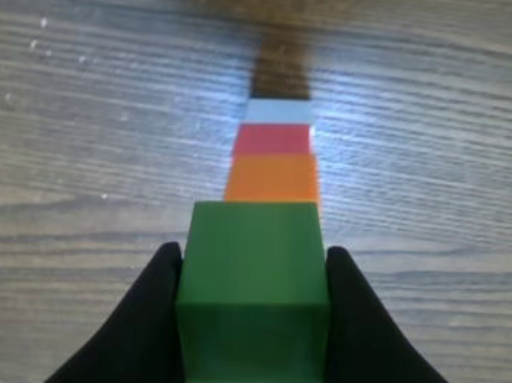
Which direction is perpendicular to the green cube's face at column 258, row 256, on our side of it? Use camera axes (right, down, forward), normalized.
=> [-0.02, -0.72, -0.70]
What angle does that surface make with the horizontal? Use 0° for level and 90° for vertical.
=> 77°
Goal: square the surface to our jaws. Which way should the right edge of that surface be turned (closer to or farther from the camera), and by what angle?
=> turn it farther from the camera by 2°
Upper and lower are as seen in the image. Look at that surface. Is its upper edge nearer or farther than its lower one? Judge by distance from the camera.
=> farther
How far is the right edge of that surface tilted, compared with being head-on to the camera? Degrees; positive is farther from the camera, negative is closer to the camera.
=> -1
